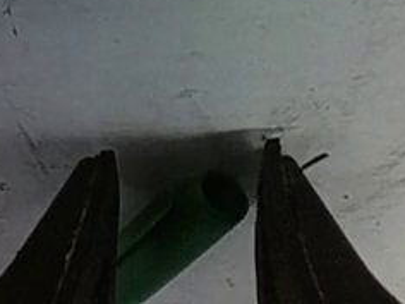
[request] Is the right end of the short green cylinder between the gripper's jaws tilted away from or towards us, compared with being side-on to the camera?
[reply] towards
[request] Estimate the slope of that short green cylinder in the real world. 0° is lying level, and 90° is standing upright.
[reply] 18 degrees
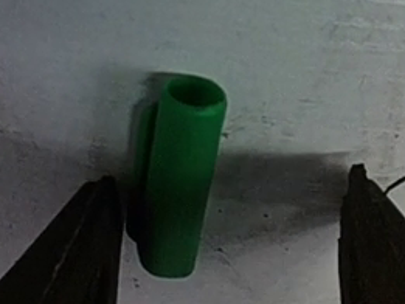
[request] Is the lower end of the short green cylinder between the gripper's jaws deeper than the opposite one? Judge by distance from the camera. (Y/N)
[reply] Y
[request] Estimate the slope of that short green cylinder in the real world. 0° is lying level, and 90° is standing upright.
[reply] 1 degree
